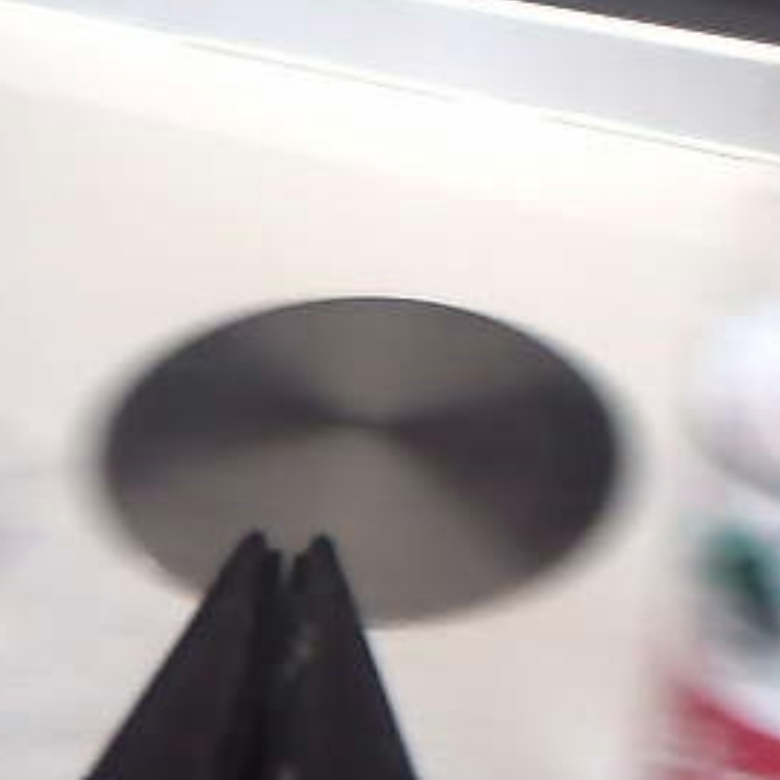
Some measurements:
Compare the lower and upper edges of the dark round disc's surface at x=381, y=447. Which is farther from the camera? upper
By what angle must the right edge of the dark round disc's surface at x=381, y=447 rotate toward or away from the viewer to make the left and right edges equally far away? turn it toward the viewer by 5 deg
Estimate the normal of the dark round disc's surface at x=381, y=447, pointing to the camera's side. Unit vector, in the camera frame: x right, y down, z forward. x=0.06, y=-0.84, z=-0.54
